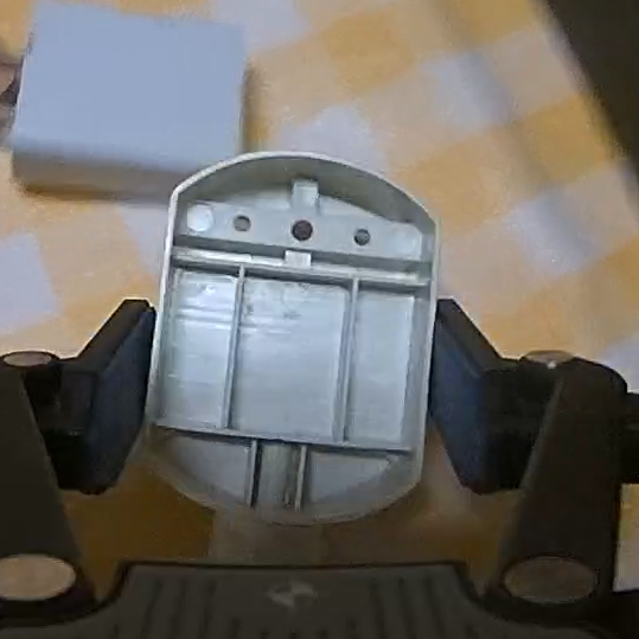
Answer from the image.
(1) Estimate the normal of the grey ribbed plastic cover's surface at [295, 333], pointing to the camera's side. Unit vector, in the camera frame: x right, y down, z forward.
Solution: [0.04, -0.10, -0.99]
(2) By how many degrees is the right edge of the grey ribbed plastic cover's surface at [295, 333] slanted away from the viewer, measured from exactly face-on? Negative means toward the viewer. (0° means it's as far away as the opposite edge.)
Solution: 1
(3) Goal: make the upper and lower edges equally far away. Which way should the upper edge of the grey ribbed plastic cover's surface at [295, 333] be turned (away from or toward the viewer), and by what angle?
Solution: turn it toward the viewer by 5°
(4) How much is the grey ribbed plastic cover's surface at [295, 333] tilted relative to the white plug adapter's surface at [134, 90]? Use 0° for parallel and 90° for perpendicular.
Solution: 18°
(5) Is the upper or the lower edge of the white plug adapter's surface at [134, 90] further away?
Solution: the upper edge
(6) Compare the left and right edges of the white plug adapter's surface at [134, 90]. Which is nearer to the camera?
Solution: the left edge
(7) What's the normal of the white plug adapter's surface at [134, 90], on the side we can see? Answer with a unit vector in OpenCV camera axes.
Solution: [0.33, -0.18, -0.93]
